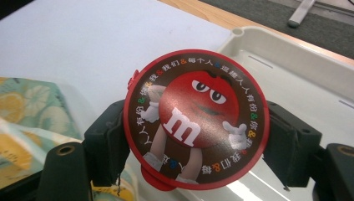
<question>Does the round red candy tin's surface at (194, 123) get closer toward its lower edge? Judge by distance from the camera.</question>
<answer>yes</answer>
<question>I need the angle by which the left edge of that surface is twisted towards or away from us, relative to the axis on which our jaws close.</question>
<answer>0 deg</answer>
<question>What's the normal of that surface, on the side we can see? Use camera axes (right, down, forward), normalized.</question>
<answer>[0.01, -0.29, -0.96]</answer>
